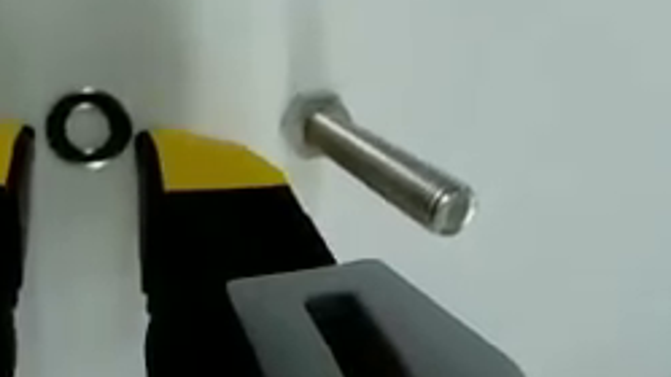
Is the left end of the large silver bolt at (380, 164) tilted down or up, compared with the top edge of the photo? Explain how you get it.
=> Ends: left (289, 107); right (470, 218)
Result: Up.
